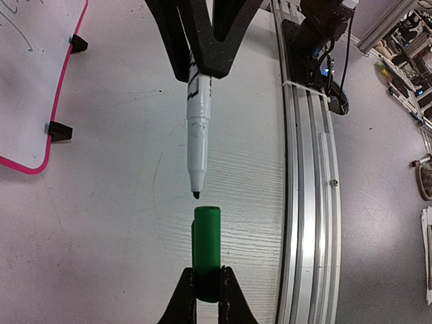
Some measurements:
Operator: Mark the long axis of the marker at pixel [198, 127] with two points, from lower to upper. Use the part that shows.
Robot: [197, 198] and [201, 57]
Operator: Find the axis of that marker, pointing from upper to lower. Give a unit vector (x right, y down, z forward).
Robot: (-0.02, 1.00, -0.01)
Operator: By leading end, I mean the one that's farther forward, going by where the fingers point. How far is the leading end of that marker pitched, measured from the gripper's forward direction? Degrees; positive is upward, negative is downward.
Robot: 63
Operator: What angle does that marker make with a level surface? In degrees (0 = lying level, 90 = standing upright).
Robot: 21°.
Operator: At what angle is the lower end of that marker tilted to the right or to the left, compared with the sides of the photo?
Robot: Left by 2°.
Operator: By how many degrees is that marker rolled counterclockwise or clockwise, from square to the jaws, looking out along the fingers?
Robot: CW by 2°.
